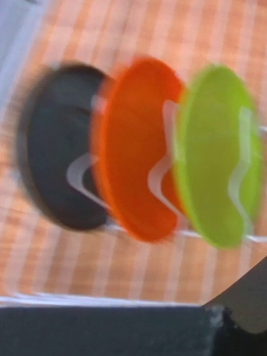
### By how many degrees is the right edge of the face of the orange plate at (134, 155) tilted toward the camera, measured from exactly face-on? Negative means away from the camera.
-56

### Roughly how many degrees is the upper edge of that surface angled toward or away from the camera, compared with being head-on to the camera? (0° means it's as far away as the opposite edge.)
Away from the camera by 5 degrees.

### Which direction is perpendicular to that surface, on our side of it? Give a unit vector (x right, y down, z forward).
(0.83, -0.03, -0.56)

